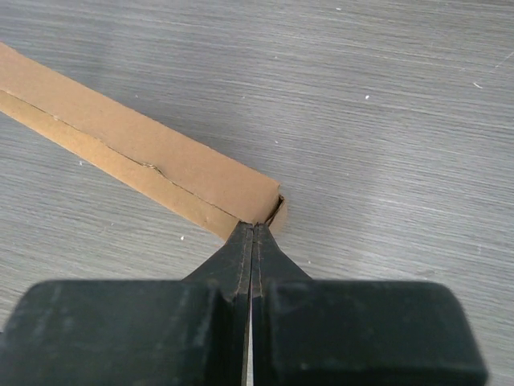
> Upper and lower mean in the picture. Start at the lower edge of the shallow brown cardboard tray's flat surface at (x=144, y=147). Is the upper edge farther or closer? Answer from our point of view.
Farther
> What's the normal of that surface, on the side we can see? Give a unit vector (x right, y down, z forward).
[0.09, -0.50, -0.86]
